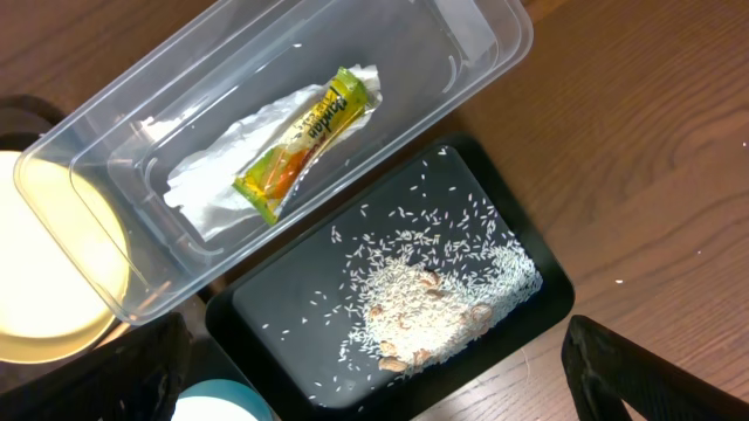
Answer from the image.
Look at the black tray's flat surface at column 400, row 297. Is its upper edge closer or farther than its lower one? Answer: closer
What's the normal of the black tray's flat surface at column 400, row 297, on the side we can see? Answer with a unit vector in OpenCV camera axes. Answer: (0.01, 0.12, -0.99)
